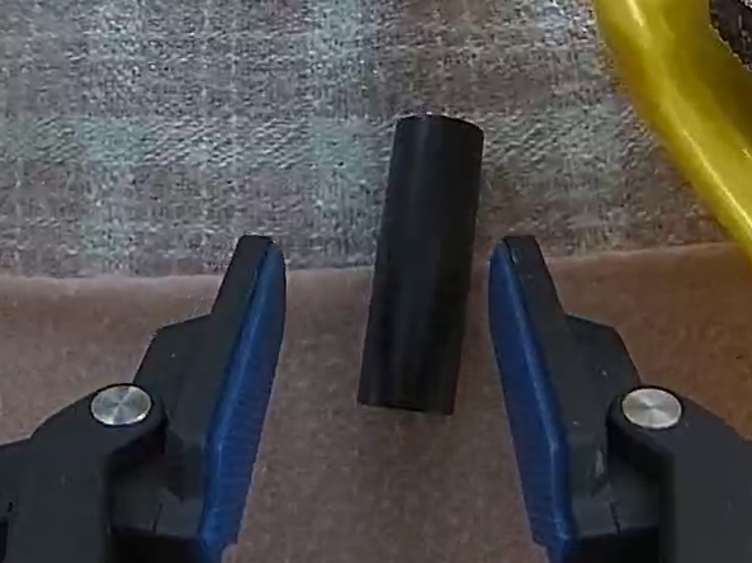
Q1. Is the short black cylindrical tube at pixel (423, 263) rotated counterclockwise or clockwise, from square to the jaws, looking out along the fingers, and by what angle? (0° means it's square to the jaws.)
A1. 7° clockwise

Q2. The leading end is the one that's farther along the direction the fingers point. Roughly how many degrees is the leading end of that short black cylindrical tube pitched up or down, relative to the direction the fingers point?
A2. 59° up

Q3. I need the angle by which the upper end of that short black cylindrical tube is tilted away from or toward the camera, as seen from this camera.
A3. 2° away from the camera

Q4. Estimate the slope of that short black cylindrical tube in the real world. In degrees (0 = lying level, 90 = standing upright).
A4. 3°

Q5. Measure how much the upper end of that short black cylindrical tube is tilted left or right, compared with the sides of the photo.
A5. 6° right

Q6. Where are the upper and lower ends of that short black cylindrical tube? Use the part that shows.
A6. (438, 113) and (407, 412)

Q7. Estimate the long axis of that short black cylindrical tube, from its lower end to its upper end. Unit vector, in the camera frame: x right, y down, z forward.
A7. (0.11, -0.99, 0.00)

